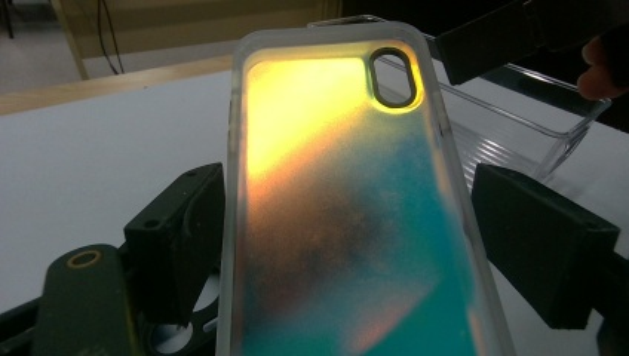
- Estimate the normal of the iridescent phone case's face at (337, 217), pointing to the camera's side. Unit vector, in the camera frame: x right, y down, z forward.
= (-0.06, -0.39, -0.92)
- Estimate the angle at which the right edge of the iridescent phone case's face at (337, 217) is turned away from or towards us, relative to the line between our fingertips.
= 3 degrees towards.
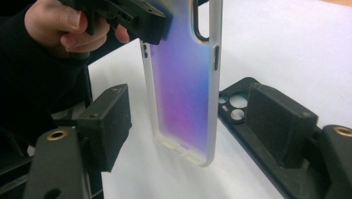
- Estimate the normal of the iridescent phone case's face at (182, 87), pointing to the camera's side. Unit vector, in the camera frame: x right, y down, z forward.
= (-0.63, 0.44, -0.64)
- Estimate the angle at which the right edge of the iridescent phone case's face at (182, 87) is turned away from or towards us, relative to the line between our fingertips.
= 39 degrees towards.
